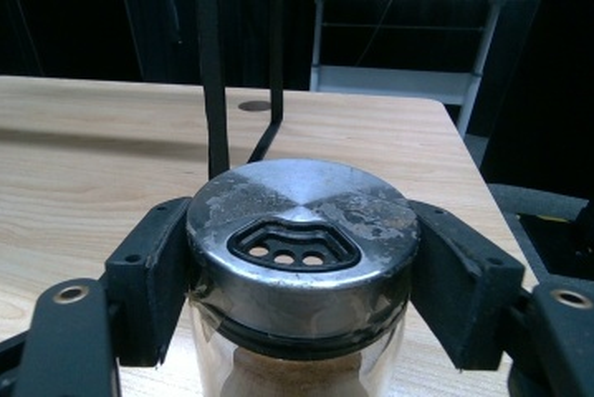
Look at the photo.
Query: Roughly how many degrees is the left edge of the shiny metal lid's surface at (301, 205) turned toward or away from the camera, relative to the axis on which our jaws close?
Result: 0 degrees
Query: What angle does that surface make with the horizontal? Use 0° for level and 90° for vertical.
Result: 1 degree
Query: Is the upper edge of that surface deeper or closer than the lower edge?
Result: Deeper
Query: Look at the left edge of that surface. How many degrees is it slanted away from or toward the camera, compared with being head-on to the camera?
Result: Toward by 7 degrees
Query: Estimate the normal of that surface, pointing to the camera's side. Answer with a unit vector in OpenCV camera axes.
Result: x=0.06, y=-0.85, z=-0.52
